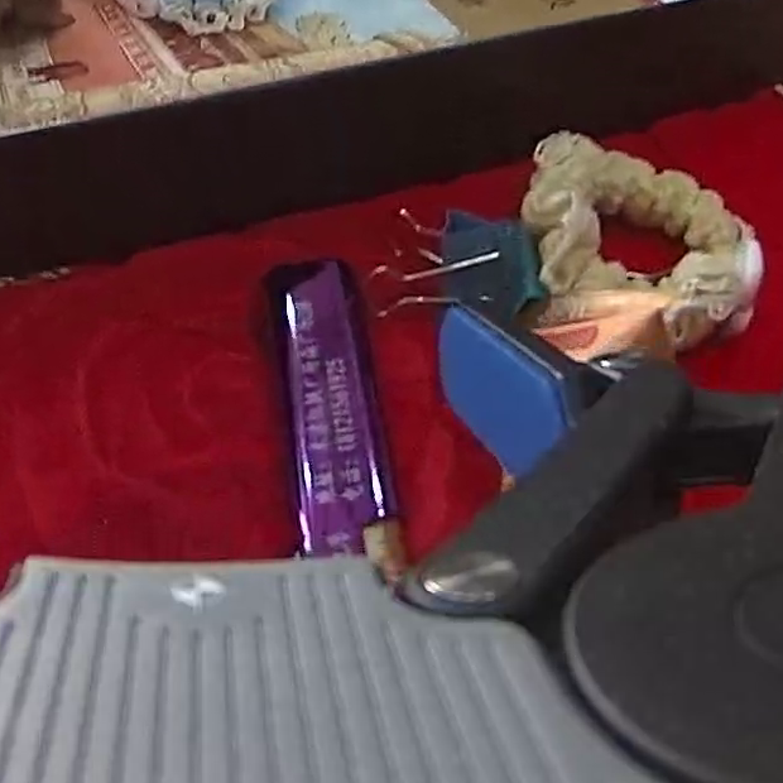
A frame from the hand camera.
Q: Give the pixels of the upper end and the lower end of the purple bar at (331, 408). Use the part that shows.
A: (303, 261) and (358, 554)
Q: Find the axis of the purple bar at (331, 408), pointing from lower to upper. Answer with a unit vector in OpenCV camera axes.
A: [-0.20, -0.80, 0.56]
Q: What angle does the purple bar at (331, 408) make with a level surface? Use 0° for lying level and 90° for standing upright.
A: 1°
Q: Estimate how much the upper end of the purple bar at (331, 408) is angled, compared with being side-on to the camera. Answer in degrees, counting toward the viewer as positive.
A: -35
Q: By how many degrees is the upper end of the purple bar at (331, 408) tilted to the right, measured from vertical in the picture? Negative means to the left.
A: -11
